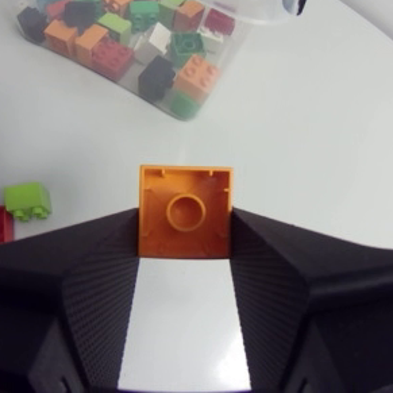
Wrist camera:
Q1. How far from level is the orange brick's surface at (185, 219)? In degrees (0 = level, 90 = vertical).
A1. 17°.

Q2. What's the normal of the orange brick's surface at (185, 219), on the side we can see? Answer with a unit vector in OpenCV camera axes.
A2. x=0.02, y=-0.04, z=-1.00

